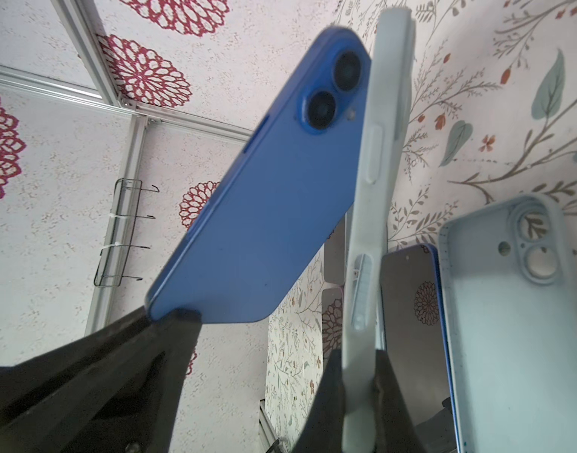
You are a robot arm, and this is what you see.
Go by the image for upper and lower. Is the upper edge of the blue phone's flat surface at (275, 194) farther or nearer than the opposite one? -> Nearer.
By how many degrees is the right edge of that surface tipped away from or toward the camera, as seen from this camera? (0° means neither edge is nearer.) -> Away by 23 deg.
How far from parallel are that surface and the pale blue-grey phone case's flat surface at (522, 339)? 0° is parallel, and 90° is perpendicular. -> 75 deg.
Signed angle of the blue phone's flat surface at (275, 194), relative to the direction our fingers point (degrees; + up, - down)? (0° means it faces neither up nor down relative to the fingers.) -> -19
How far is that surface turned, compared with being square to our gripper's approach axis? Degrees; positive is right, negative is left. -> 35
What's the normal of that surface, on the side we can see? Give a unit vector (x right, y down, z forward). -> x=0.38, y=0.61, z=-0.69
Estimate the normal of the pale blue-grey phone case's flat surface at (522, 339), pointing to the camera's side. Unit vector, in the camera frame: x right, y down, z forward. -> x=-0.97, y=-0.09, z=-0.24
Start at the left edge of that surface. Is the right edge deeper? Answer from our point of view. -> Nope.
